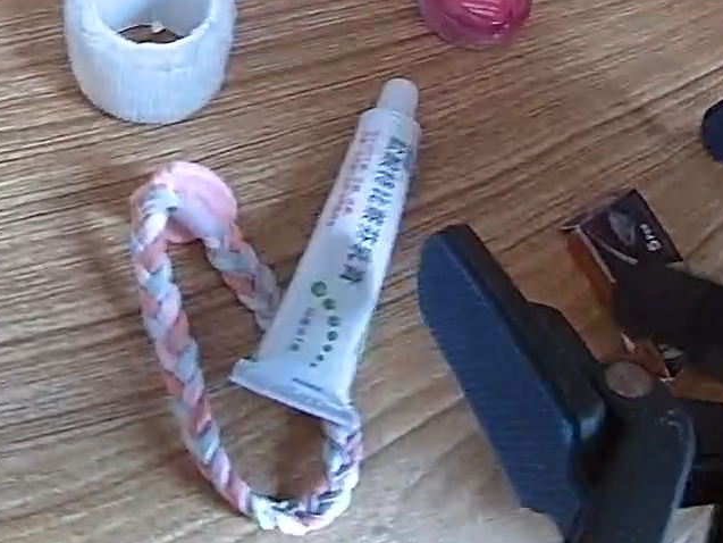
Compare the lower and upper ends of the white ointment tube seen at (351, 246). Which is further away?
Upper
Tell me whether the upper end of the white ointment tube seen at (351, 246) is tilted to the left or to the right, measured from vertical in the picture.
Right
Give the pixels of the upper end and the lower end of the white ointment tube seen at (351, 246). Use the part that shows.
(404, 80) and (288, 408)
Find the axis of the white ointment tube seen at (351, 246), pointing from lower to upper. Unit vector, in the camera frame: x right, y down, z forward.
x=0.28, y=-0.86, z=0.44
